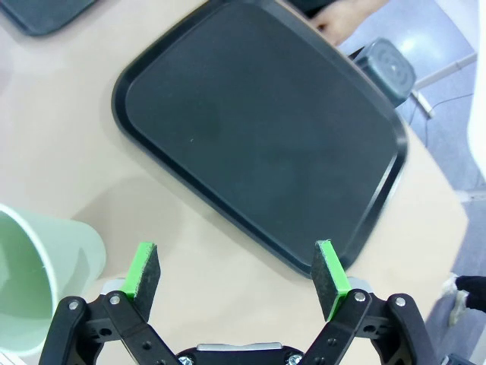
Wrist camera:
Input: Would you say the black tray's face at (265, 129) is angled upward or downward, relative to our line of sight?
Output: Up.
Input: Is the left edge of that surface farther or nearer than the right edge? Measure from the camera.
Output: Nearer.
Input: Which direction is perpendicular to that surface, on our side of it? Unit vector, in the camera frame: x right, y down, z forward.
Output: x=0.24, y=-0.10, z=-0.97
